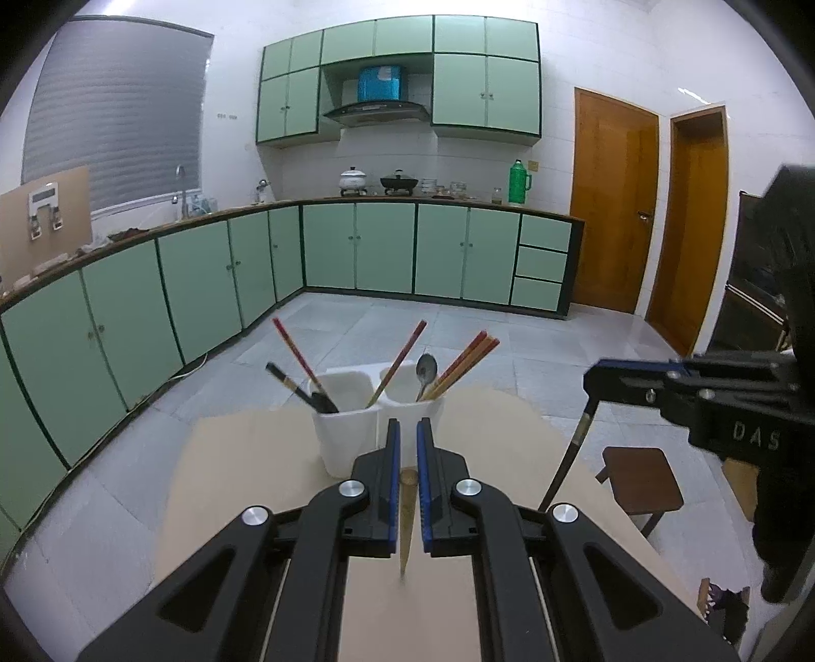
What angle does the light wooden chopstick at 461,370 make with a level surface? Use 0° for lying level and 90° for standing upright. 58 degrees
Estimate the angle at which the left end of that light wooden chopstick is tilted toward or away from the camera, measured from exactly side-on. 37 degrees away
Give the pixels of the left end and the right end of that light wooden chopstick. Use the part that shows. 426,402 and 496,337
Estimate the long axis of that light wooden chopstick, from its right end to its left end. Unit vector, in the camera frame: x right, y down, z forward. (-0.49, 0.63, 0.61)
